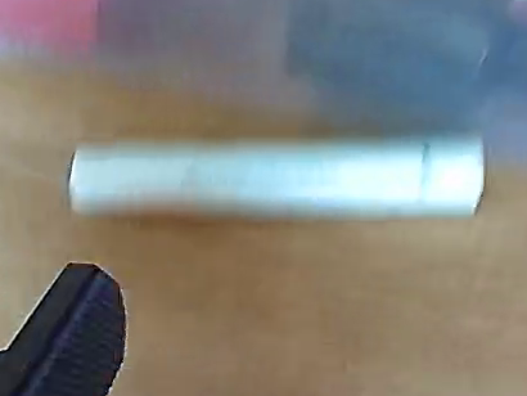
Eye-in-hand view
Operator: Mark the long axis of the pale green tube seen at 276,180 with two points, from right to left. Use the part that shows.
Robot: 484,177 and 68,178
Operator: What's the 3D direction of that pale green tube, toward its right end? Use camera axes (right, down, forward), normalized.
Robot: (0.99, 0.00, -0.16)
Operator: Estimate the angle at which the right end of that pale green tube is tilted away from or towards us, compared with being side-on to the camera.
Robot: 9 degrees towards.
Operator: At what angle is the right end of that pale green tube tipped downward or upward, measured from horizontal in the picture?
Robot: 0 degrees.
